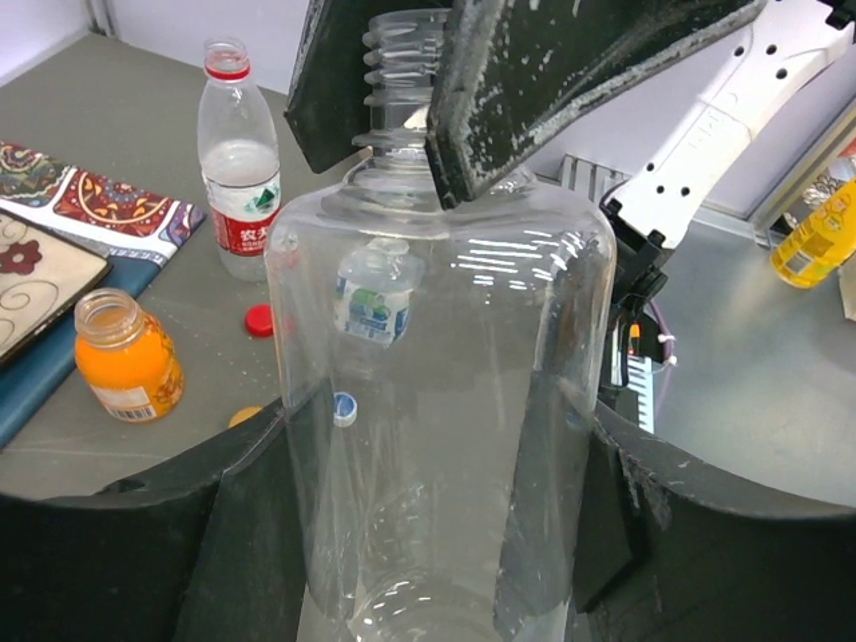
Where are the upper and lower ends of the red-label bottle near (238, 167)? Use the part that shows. (230, 39) and (246, 282)
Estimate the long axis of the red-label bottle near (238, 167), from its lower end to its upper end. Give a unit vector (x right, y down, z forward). [0.18, -0.71, -0.68]
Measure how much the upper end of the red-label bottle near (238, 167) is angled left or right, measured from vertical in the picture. 4° left.
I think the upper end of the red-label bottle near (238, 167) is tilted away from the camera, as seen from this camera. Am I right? No.
